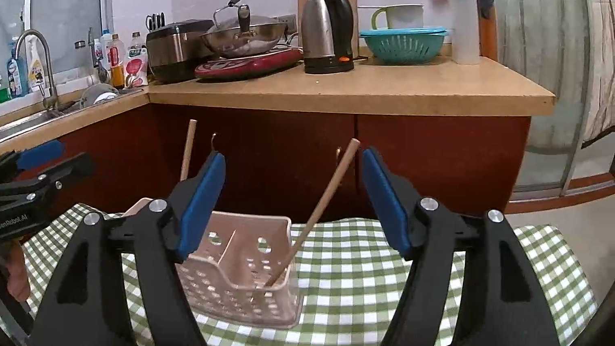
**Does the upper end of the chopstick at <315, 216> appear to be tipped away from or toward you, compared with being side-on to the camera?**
toward

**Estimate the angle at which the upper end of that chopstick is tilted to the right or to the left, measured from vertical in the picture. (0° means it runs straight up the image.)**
31 degrees right

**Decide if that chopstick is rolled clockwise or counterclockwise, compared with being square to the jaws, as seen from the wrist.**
CW

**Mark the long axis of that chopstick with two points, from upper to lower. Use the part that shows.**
<357, 139> and <267, 287>

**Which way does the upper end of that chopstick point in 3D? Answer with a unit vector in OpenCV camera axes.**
(0.42, -0.84, -0.34)

